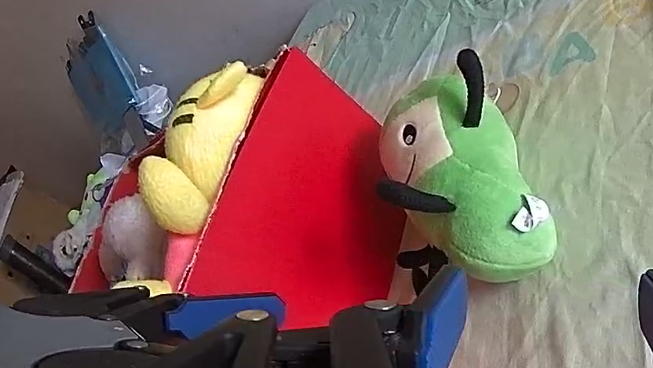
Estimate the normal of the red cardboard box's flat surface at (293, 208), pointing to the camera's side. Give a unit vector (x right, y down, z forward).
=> [0.63, -0.20, -0.75]
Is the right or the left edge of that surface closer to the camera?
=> Left
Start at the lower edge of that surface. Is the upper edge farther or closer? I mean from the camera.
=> Farther
